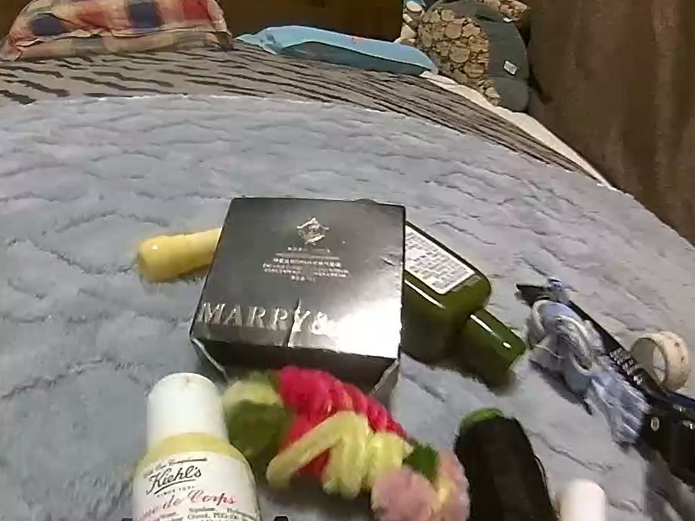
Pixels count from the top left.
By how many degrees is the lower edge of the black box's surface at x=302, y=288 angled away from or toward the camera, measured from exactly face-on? toward by 39 degrees
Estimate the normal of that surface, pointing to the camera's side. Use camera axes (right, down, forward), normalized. (0.01, -0.67, -0.74)
